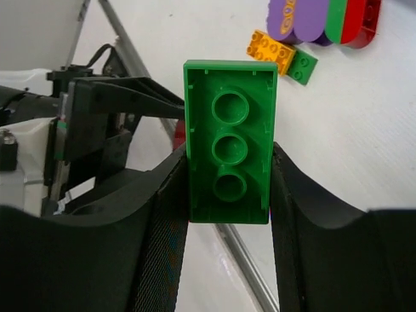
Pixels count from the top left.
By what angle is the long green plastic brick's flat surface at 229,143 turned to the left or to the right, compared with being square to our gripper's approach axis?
left by 3 degrees
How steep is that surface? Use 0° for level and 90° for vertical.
45 degrees
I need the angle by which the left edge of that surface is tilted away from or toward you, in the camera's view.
away by 5 degrees
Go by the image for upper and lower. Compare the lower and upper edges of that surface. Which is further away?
lower
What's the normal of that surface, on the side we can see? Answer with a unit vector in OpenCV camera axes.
x=-0.15, y=0.36, z=-0.92
